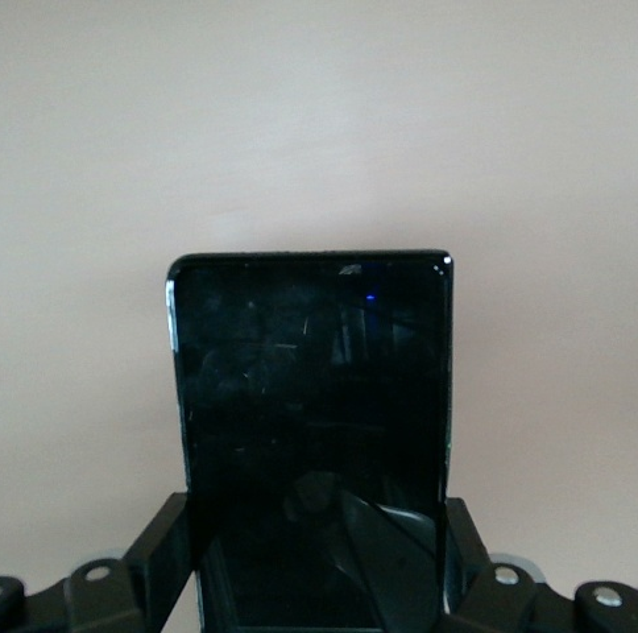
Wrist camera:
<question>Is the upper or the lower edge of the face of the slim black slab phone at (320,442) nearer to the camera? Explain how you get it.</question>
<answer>Normal (right, down, forward): (-0.09, 0.18, -0.98)
Result: The upper edge</answer>
